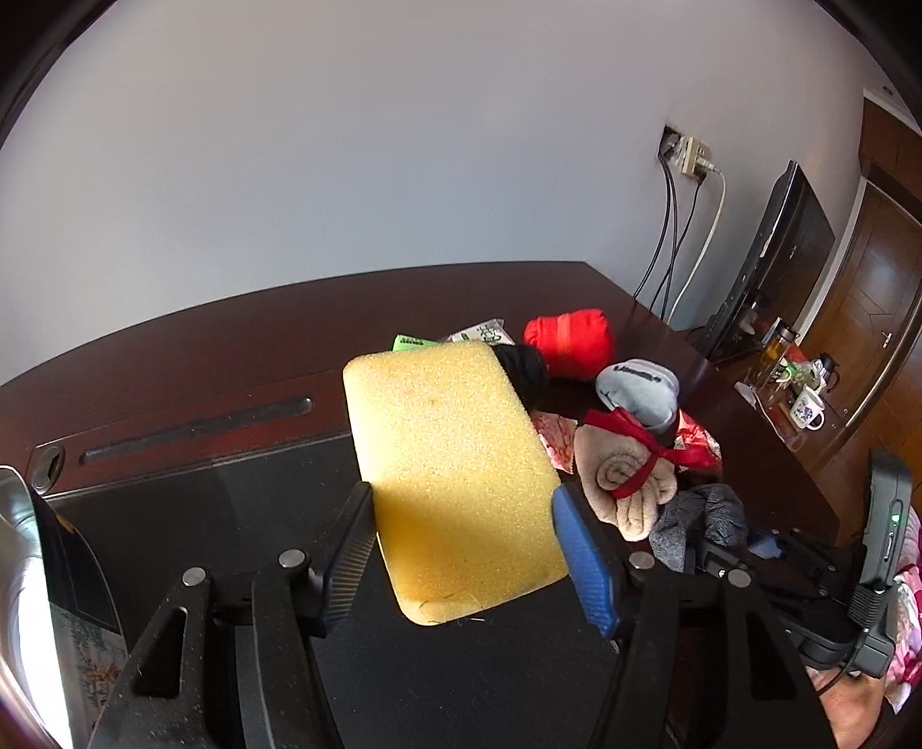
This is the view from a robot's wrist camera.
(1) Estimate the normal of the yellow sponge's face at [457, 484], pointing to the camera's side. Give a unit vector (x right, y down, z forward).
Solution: (0.13, -0.55, -0.83)
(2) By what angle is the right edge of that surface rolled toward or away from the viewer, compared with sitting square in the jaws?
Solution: Away by 7°
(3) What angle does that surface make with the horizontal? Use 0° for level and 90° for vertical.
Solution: 16°
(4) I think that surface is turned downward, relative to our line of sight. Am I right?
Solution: No
